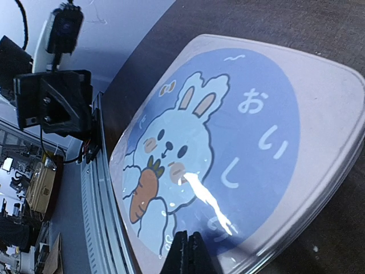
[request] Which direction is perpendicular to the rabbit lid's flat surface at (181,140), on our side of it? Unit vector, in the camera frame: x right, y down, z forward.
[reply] [-0.68, -0.38, -0.62]
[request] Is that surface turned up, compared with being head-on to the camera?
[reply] Yes
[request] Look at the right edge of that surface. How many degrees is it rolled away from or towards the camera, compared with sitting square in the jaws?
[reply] 41 degrees towards
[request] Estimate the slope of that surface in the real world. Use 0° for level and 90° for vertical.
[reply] 1 degree
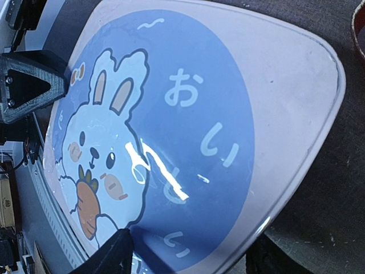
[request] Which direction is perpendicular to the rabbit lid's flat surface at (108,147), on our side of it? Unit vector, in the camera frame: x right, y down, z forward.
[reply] [-0.50, -0.04, -0.86]
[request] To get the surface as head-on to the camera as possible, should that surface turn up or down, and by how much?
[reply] 0 degrees
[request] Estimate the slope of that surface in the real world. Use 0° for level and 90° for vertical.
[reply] 1 degree
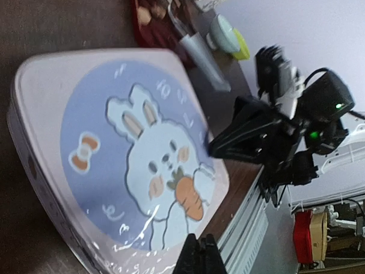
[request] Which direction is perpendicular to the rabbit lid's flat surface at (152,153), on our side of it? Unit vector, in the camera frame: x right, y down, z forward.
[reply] [0.75, -0.26, -0.61]
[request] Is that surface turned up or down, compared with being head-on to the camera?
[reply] Up
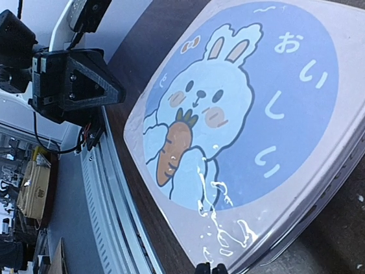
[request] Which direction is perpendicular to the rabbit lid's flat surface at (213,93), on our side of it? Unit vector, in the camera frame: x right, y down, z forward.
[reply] [-0.71, -0.31, -0.63]
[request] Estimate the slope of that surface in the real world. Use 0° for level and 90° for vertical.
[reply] 1 degree
